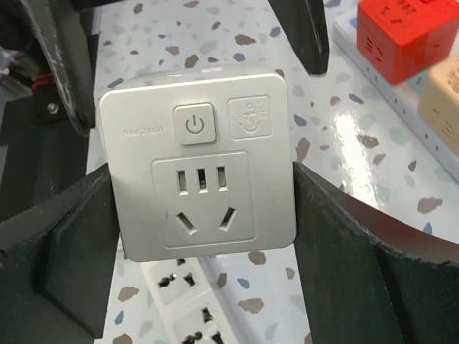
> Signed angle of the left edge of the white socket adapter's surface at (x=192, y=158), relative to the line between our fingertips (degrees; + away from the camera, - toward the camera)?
0
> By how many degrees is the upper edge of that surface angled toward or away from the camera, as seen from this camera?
18 degrees toward
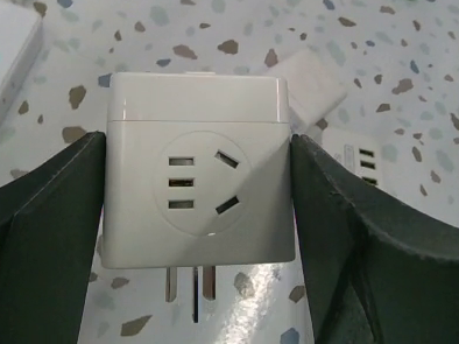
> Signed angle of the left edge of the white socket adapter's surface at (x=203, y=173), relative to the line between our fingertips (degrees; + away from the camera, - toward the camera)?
-7
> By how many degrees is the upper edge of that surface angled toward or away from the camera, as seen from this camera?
1 degree away
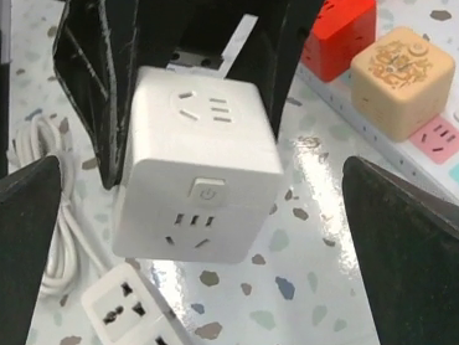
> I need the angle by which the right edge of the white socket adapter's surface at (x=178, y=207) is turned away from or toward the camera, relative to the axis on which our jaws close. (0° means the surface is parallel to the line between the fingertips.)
8 degrees away
